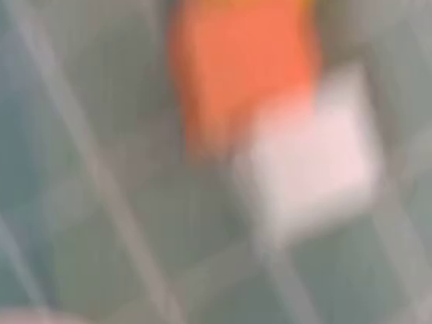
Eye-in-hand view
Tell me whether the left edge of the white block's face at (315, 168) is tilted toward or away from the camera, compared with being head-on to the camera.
Toward the camera.
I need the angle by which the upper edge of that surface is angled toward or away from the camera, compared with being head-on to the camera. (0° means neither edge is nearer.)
Away from the camera by 3 degrees.
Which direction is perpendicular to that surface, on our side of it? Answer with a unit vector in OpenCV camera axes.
(0.24, -0.06, -0.97)
